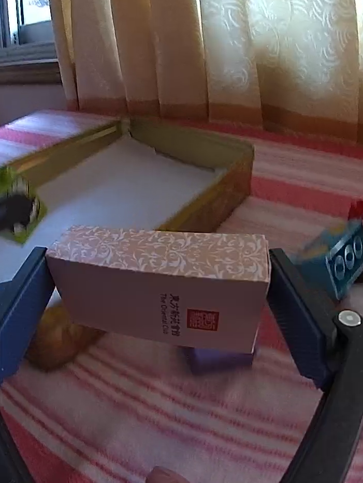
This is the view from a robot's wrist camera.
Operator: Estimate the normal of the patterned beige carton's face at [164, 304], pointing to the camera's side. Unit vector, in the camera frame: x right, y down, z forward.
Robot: (-0.17, 0.57, -0.81)
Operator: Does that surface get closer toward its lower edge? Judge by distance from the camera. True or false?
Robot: false
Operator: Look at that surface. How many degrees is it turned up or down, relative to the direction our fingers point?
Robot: down by 7 degrees
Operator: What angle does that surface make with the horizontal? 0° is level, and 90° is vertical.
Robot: 85 degrees
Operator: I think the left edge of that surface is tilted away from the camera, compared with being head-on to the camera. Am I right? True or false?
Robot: true
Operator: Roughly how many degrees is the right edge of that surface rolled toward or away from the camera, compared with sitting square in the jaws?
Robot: toward by 14 degrees
